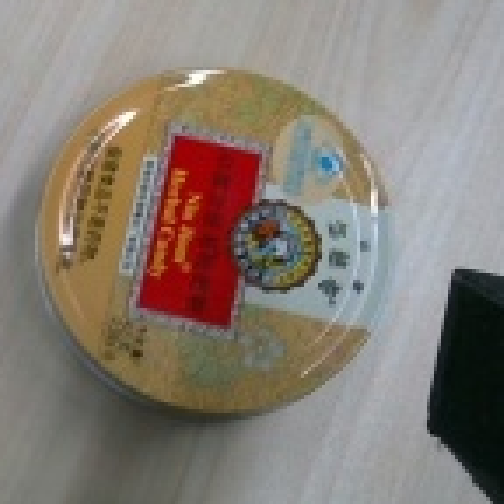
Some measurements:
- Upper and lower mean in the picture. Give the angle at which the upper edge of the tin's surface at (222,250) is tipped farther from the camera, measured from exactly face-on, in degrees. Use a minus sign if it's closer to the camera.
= 14
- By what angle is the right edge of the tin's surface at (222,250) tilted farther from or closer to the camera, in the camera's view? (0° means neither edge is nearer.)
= 12° farther
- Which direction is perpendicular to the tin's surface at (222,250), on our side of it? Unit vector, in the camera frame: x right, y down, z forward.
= [0.23, -0.24, -0.94]
